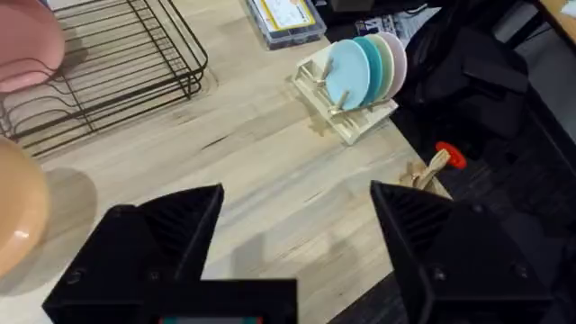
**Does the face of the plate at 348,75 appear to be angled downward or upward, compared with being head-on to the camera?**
downward

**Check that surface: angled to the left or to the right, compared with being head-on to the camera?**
to the left

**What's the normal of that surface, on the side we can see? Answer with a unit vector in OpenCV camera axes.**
(-0.87, 0.23, -0.44)

